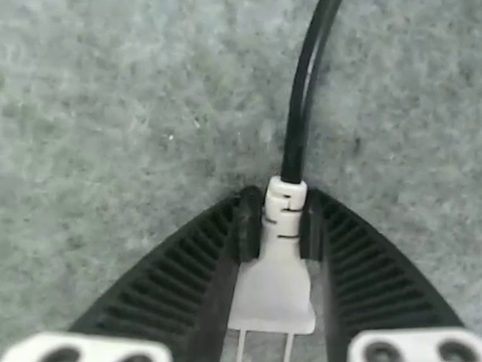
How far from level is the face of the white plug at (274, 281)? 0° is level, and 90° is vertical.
15°

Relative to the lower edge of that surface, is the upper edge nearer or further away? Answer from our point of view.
nearer

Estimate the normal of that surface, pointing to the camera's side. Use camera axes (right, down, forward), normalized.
(-0.13, 0.34, -0.93)

